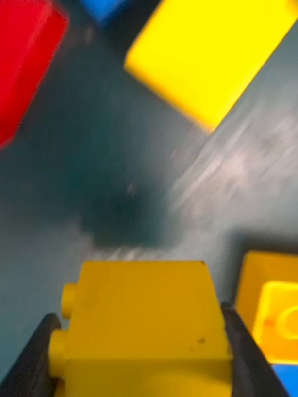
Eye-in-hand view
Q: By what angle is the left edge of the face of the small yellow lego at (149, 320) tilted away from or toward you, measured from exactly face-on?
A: toward by 3°
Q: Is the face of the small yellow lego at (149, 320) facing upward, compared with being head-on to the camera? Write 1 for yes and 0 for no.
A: 1
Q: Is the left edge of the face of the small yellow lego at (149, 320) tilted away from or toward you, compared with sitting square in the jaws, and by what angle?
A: toward by 1°
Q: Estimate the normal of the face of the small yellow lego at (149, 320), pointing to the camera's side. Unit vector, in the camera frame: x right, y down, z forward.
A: x=0.04, y=-0.89, z=-0.46
